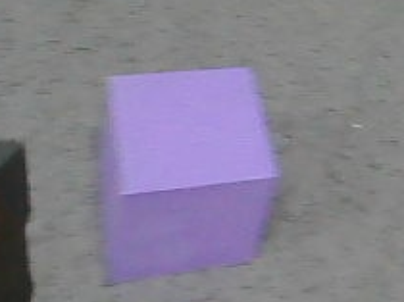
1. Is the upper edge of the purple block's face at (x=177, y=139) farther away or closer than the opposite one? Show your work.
Normal (right, down, forward): [0.08, -0.64, -0.77]
Result: farther away
